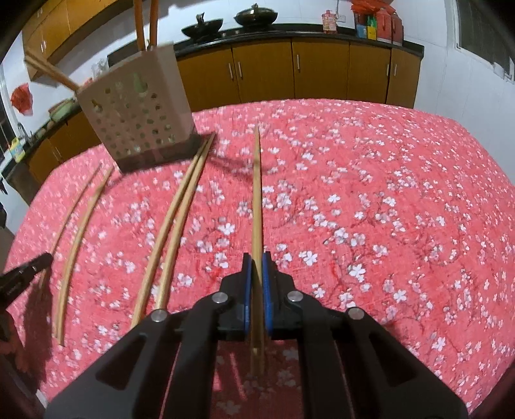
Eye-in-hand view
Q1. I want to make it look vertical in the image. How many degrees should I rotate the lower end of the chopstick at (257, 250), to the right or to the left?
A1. 0°

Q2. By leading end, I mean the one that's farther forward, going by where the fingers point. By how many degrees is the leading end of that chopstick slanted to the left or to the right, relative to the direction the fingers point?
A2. 0°

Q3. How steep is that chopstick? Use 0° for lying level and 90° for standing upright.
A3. 3°

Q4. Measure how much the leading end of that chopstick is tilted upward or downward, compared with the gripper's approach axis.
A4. up by 33°

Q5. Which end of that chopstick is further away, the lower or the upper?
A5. upper

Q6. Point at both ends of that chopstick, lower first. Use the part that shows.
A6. (257, 375) and (257, 123)

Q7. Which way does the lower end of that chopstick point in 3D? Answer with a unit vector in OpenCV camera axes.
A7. [0.00, 0.74, -0.67]

